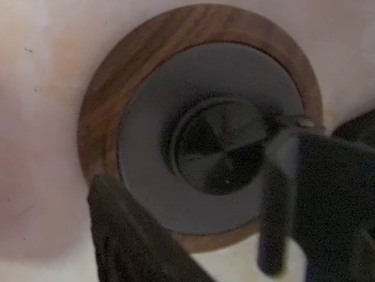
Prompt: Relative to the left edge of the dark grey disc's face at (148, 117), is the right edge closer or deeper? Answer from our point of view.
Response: Deeper.

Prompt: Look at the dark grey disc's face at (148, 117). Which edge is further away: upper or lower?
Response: Lower.

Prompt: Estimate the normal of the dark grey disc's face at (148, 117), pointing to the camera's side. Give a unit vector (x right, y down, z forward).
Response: x=0.53, y=0.42, z=-0.74

